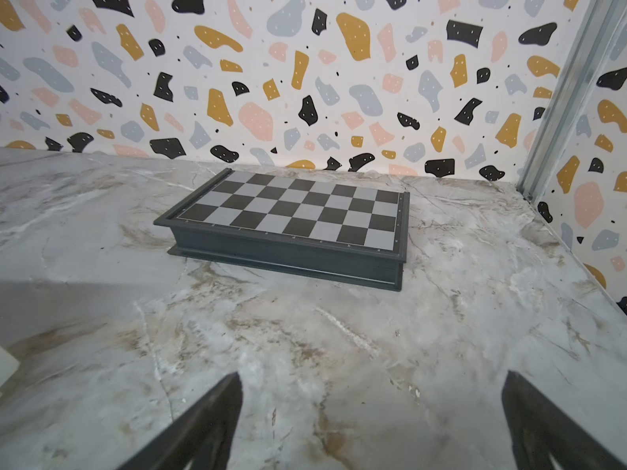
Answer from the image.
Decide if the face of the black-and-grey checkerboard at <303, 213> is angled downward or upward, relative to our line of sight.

up

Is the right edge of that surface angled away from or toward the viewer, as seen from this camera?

toward

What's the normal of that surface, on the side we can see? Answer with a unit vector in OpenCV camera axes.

(-0.07, -0.79, -0.60)

